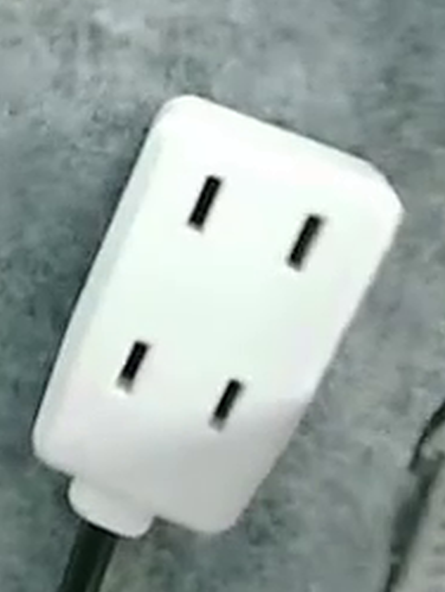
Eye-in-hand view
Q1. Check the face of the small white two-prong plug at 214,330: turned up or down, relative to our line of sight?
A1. Down

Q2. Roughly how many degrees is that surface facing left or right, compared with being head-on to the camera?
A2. 0 degrees

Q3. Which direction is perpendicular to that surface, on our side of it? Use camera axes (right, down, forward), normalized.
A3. x=0.00, y=0.24, z=-0.97

